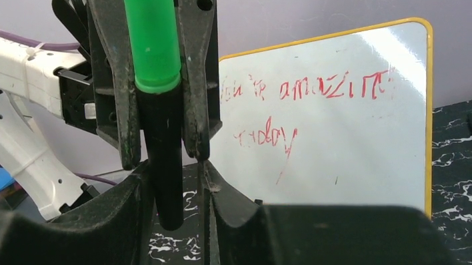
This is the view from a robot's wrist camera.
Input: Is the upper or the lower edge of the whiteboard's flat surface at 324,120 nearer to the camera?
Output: The lower edge.
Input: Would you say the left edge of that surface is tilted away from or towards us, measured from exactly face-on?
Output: Away from us.
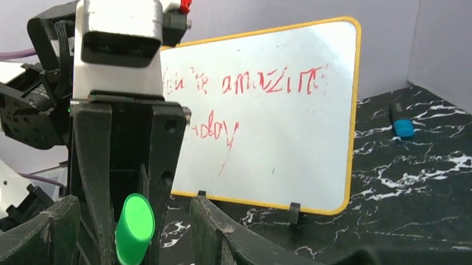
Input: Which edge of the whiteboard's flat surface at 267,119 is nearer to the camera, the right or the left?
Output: The right edge.
